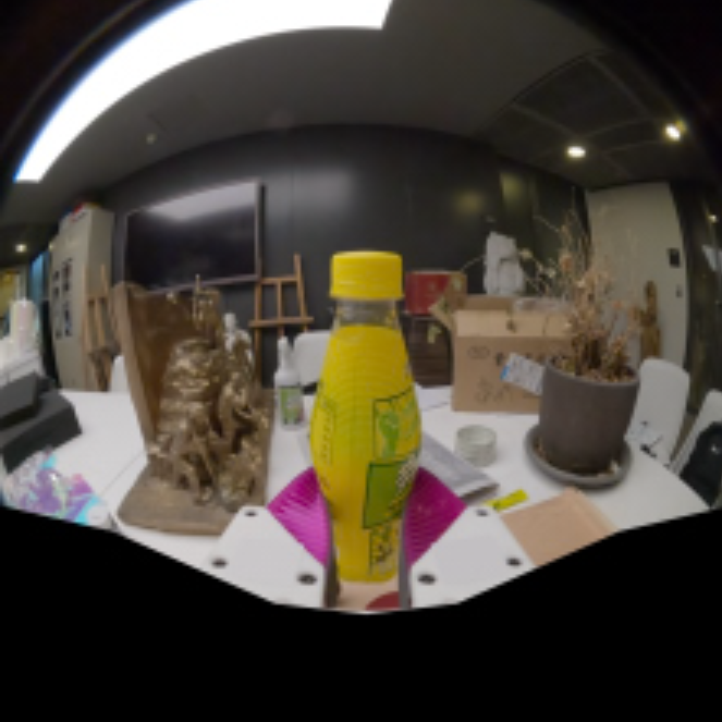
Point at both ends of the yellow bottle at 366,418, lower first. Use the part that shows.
365,580 and 368,252
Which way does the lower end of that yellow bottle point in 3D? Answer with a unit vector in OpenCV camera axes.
(0.00, 0.99, 0.16)
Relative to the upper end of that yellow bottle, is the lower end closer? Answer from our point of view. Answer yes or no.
No.
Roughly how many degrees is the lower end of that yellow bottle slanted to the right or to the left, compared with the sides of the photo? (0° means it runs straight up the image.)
0 deg.
